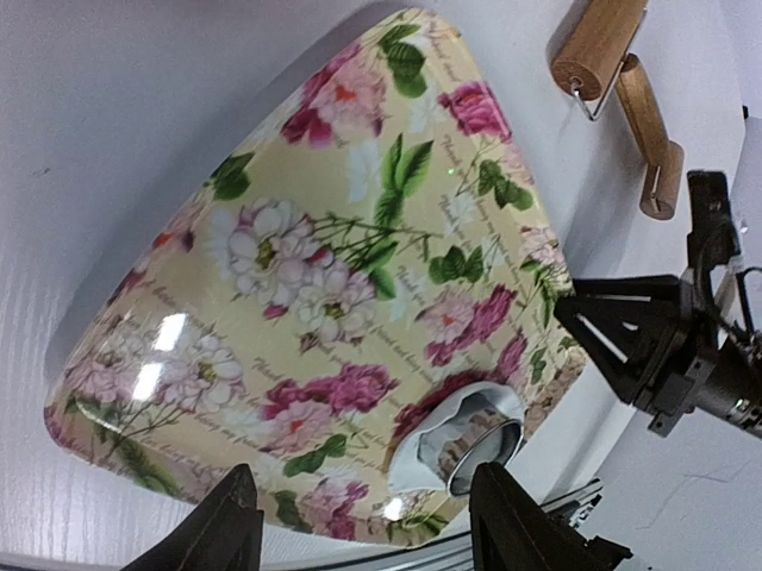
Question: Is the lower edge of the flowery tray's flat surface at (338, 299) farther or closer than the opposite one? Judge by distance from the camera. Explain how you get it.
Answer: Normal (right, down, forward): (0.50, 0.38, -0.78)
Result: Farther.

